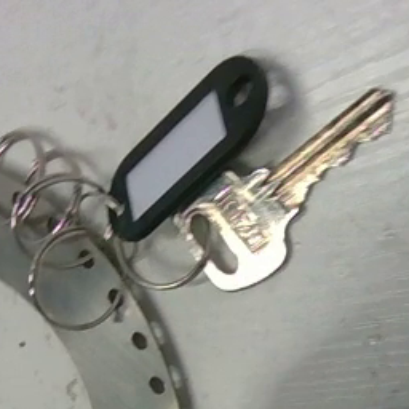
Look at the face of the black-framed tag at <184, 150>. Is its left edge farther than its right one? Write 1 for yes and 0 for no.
1
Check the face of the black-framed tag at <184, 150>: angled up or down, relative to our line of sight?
Up
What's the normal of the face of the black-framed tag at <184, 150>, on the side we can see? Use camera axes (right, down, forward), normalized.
(-0.69, -0.12, -0.72)
